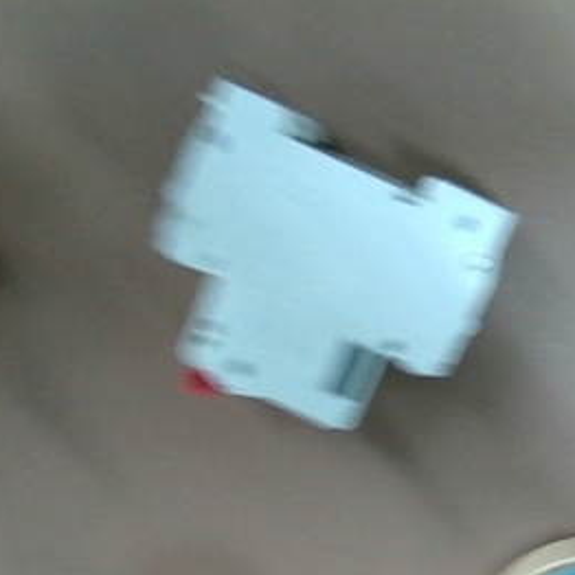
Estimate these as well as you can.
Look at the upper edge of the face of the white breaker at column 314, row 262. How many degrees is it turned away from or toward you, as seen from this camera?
toward by 6°

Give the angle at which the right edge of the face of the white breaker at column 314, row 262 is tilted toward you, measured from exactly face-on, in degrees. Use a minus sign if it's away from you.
10

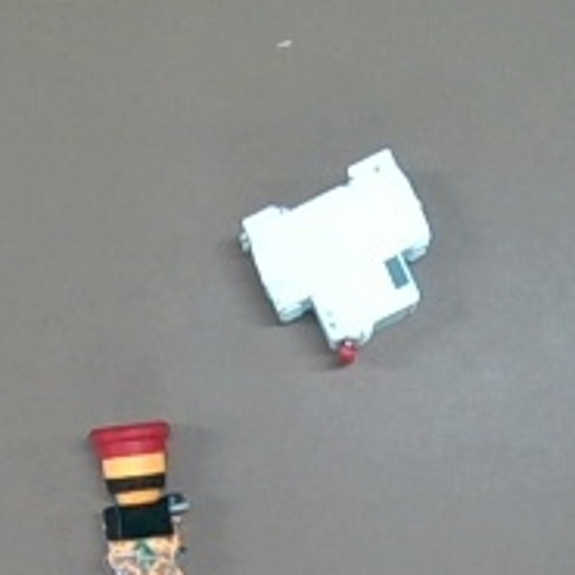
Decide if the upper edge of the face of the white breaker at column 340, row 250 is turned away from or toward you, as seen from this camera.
away

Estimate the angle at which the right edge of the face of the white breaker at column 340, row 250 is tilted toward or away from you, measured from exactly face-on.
0°

